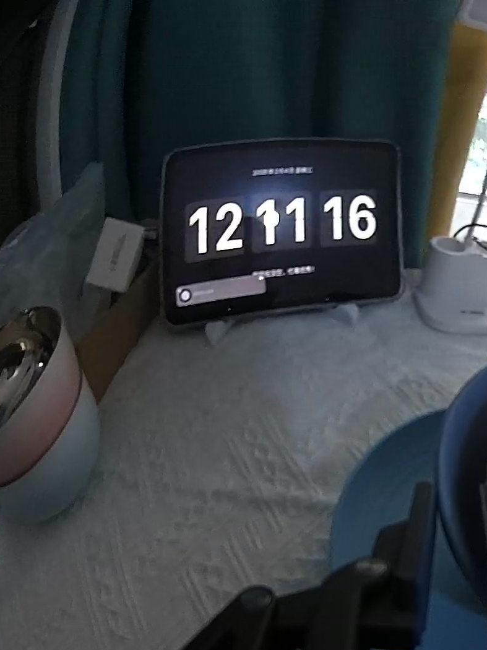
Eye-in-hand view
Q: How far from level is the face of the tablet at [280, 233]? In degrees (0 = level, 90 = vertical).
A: 60 degrees.
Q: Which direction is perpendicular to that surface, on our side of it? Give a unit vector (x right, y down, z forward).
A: [-0.03, 0.05, -1.00]
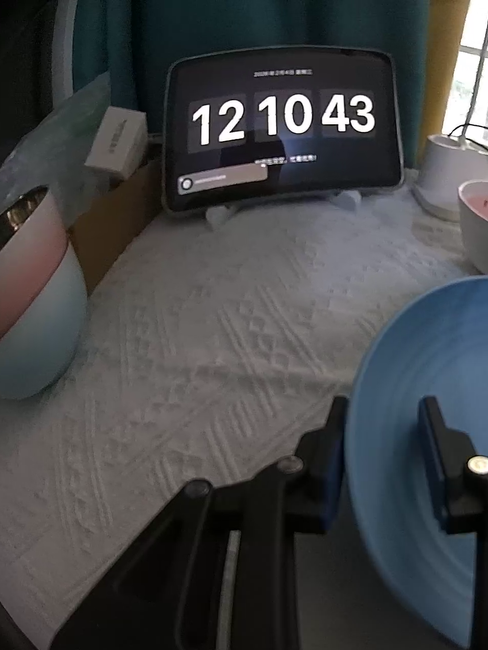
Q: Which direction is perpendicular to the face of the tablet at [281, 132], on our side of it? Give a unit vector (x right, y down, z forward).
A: [-0.04, 0.28, -0.96]
